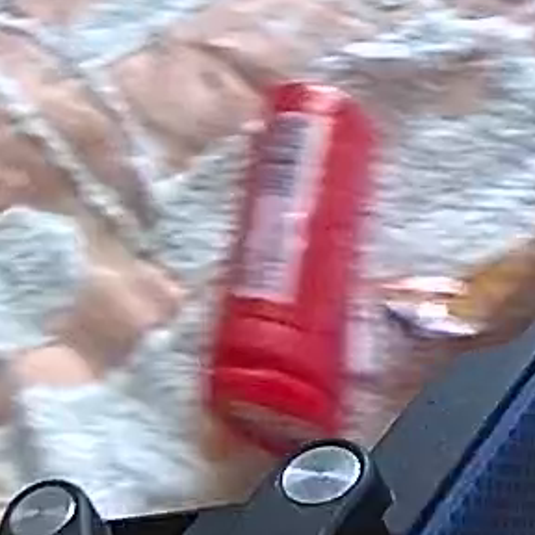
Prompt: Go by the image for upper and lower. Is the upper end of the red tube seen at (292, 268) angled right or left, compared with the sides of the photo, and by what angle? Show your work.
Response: Ends: upper (330, 88); lower (268, 450)
Result: right by 10 degrees

